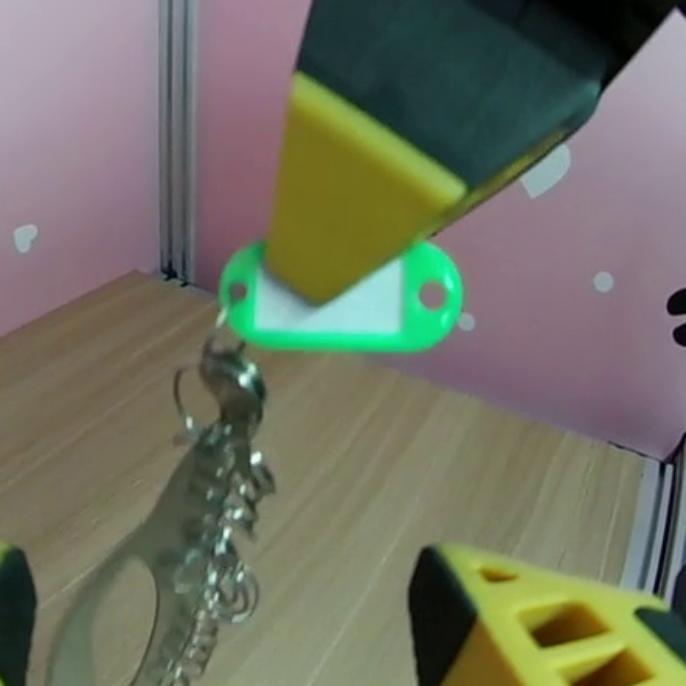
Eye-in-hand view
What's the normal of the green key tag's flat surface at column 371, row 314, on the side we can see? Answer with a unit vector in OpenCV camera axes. (-0.10, 0.08, -0.99)
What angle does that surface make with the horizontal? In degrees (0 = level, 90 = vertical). 64 degrees.
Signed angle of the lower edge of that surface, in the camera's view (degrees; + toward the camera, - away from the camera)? -2
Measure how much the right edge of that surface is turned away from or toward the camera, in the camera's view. 3 degrees toward.
